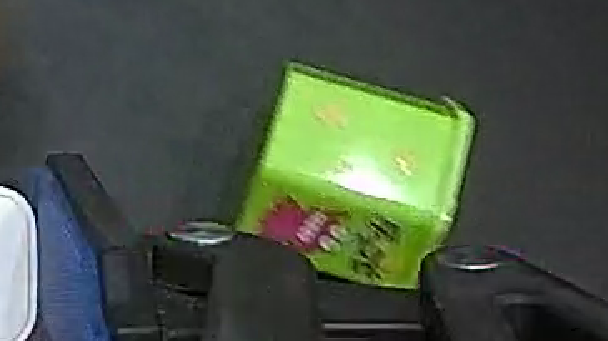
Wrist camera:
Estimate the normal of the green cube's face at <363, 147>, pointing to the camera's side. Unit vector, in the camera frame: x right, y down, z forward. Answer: (0.20, -0.31, -0.93)
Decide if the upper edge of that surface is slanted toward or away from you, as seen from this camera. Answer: Away from me.
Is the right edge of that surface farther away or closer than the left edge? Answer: Farther away.
